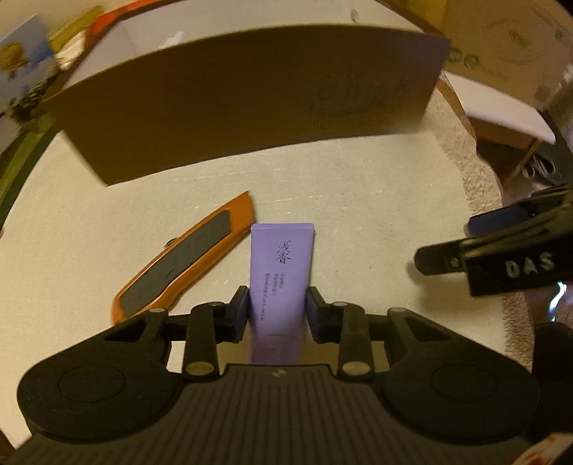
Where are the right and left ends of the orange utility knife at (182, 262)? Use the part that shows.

(257, 203) and (111, 323)

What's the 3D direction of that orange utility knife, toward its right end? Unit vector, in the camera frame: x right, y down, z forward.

(0.71, -0.61, 0.35)

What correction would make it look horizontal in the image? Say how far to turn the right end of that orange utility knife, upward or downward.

turn it 39 deg downward

